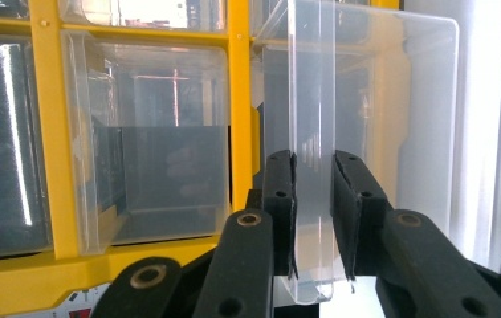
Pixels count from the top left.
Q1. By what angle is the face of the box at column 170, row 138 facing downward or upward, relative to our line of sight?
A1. down by 3°

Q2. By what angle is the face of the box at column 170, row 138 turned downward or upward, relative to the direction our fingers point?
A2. up by 11°

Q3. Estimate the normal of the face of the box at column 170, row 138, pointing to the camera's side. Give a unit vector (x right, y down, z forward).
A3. x=0.12, y=0.11, z=-0.99

